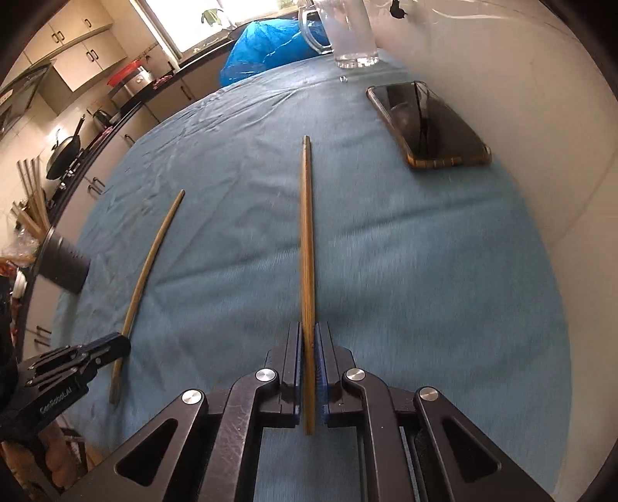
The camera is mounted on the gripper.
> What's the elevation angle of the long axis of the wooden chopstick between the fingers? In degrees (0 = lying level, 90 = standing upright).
0°
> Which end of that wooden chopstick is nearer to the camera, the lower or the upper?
lower
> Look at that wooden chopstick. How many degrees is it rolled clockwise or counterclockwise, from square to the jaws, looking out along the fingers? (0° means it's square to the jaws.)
CCW by 1°
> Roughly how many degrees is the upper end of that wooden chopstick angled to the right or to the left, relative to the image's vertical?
left by 1°
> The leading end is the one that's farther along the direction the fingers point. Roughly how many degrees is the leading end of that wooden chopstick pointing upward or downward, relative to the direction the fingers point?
up by 48°
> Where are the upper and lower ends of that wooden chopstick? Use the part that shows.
(304, 135) and (310, 435)
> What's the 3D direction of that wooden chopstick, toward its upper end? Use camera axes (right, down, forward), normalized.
x=-0.02, y=-0.86, z=0.51
